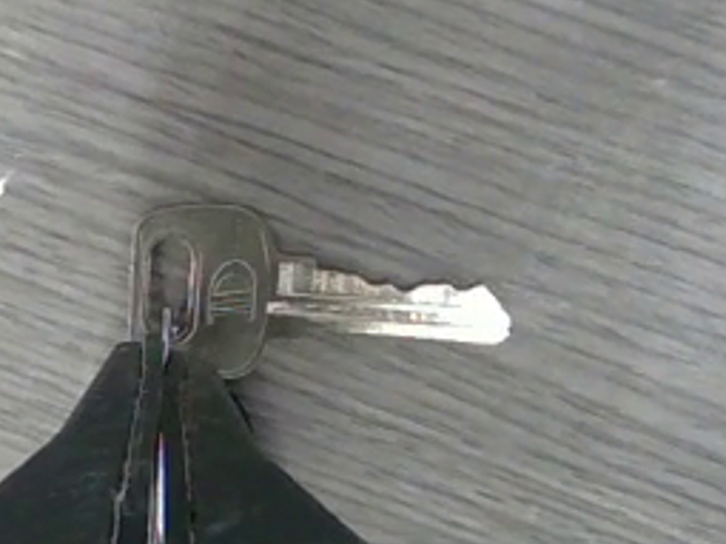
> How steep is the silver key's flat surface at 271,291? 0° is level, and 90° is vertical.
2°
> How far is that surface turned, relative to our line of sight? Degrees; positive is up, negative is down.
-19
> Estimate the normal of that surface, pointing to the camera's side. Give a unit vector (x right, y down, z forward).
(0.01, 0.30, -0.95)
